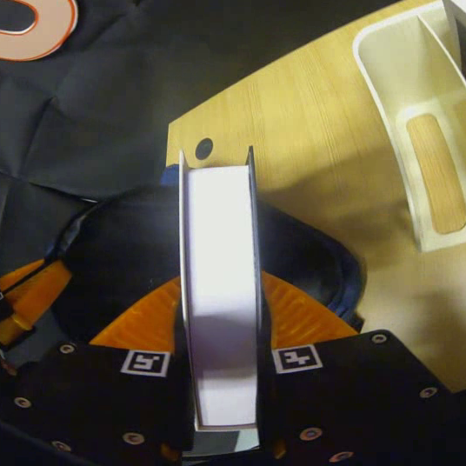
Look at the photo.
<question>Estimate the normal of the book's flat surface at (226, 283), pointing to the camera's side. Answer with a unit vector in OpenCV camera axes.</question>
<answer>(-0.01, -0.14, -0.99)</answer>
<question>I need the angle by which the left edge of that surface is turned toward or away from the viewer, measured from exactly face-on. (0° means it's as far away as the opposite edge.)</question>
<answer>2° away.</answer>
